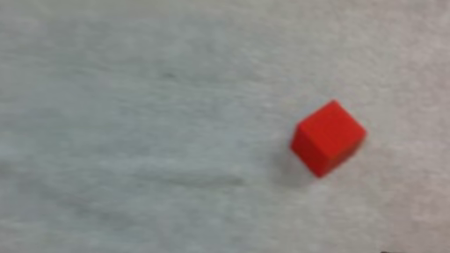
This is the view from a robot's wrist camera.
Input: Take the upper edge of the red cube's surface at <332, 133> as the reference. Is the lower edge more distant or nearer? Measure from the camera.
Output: Nearer
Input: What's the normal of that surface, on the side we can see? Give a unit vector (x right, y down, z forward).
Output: x=0.04, y=-0.51, z=-0.86
